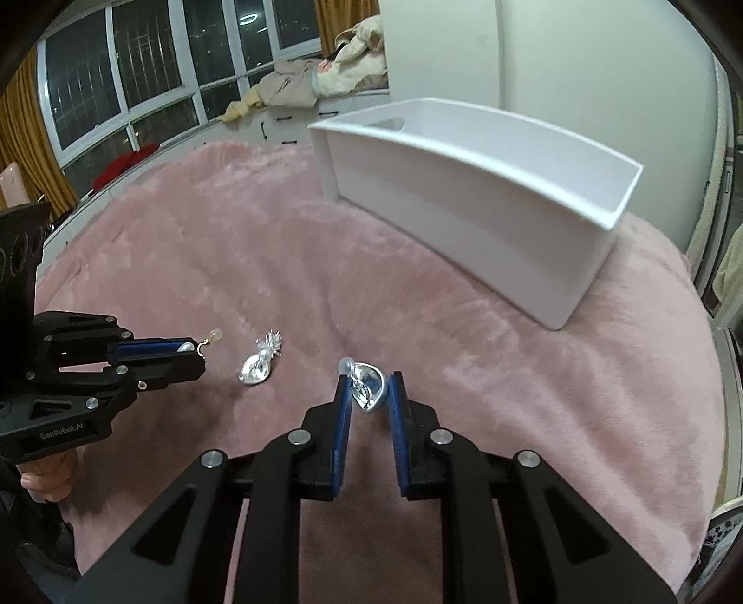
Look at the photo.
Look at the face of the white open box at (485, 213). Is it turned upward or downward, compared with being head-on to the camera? down
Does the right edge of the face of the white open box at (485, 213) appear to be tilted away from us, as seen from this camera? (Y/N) N
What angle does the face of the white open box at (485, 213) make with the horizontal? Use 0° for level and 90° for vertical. 86°
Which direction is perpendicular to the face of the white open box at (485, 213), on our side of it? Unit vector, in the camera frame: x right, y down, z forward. x=-0.78, y=0.56, z=-0.27
